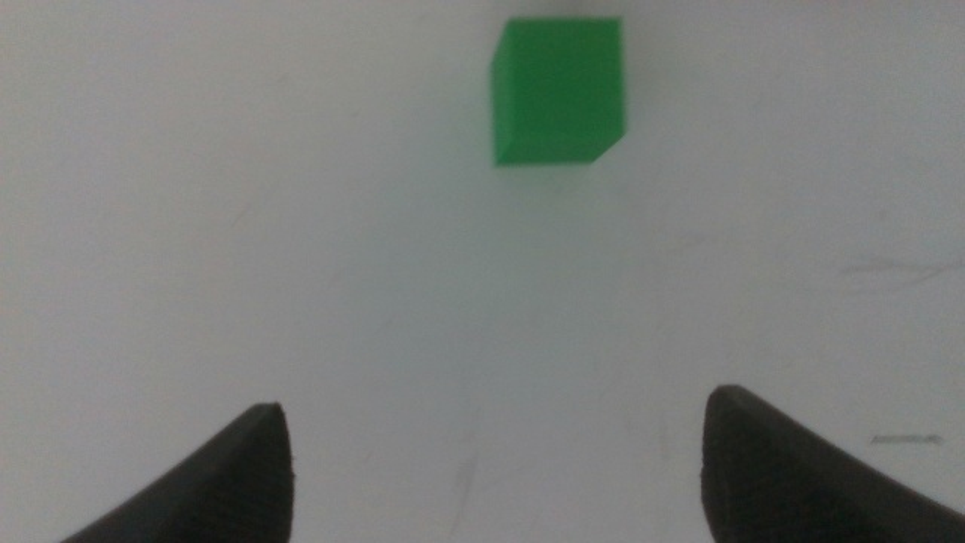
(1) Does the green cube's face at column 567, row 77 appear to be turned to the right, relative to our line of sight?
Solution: Yes
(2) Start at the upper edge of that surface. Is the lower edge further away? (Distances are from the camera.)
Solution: No
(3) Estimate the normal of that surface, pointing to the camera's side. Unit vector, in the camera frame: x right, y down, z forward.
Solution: x=0.10, y=-0.09, z=-0.99
